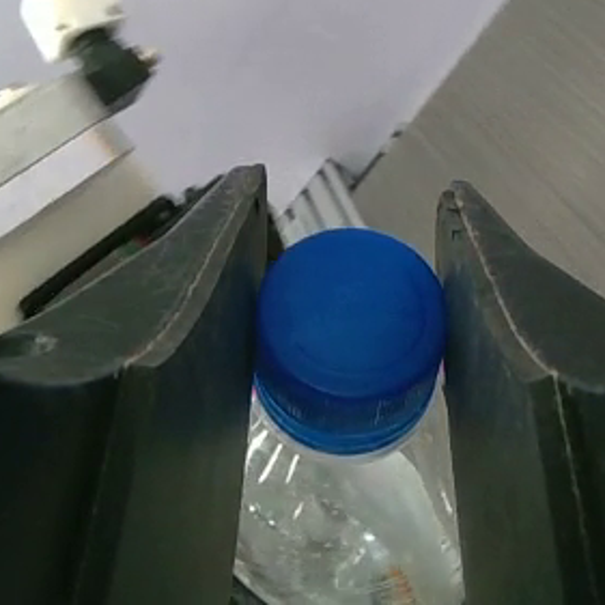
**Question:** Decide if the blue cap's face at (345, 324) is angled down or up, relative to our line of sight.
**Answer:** Up

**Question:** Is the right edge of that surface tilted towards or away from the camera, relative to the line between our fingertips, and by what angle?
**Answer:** 3° away from the camera

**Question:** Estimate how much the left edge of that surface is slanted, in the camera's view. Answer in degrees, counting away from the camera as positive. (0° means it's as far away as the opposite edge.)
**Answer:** -2

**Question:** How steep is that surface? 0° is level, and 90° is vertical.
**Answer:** 51°

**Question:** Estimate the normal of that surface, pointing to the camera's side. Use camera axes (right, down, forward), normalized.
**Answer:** x=-0.01, y=-0.38, z=-0.92

